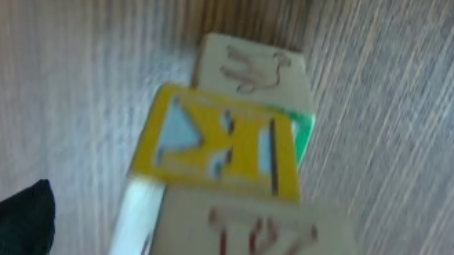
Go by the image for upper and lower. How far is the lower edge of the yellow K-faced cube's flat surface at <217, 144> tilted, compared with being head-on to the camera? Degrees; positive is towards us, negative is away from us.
48

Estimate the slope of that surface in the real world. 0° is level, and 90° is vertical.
89 degrees.

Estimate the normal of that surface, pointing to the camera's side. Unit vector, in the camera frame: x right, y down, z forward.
(0.20, -0.76, -0.62)

